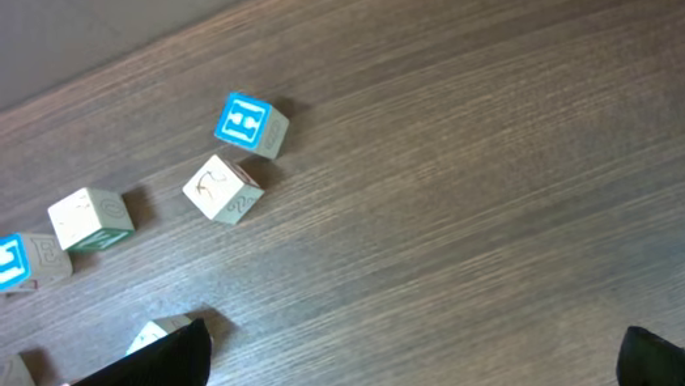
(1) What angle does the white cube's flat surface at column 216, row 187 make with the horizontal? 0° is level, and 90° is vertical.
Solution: 2°.
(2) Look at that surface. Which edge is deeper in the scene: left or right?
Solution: Left.
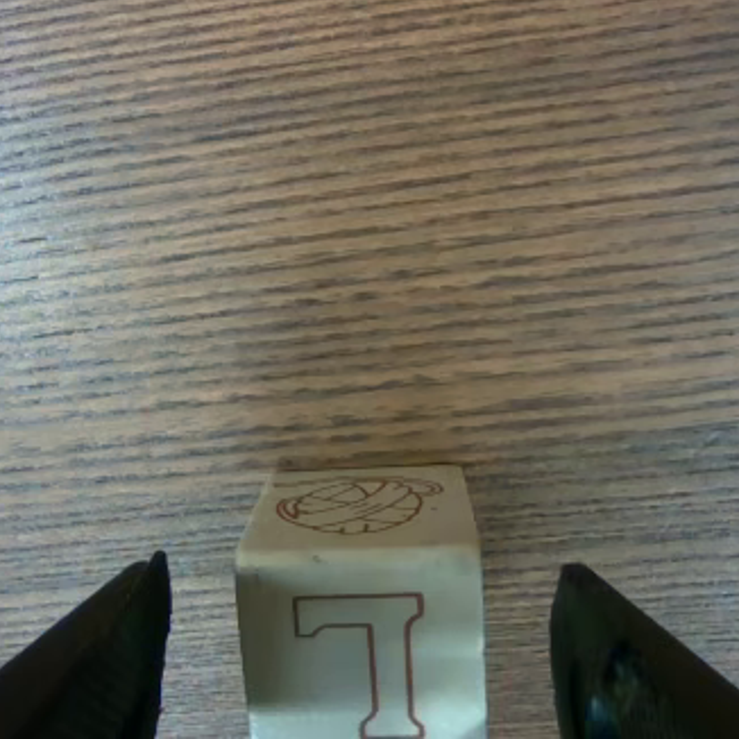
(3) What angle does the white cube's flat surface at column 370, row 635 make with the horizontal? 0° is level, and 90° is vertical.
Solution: 5°.
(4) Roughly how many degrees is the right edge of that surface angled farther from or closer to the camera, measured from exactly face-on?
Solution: 0°.
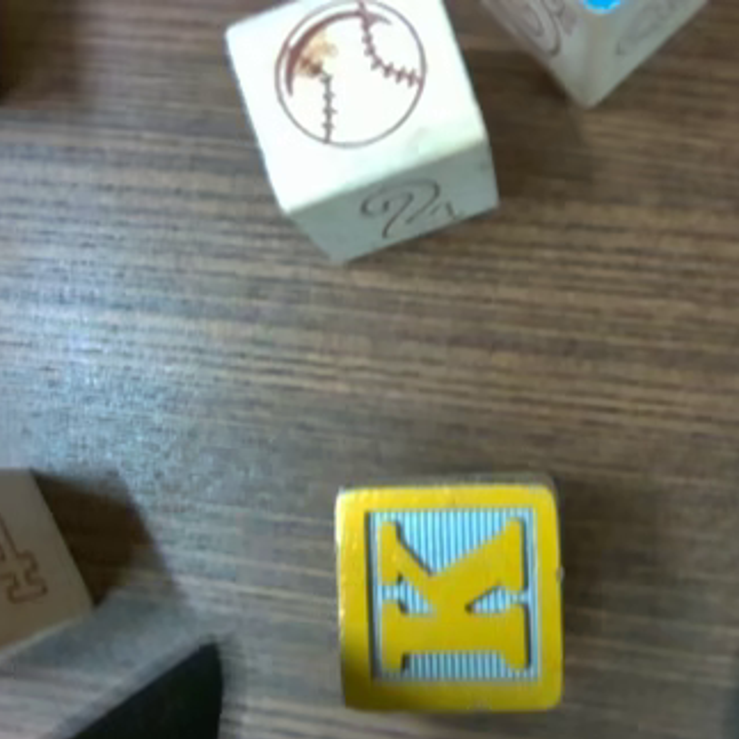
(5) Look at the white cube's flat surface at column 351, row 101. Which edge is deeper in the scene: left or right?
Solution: Left.
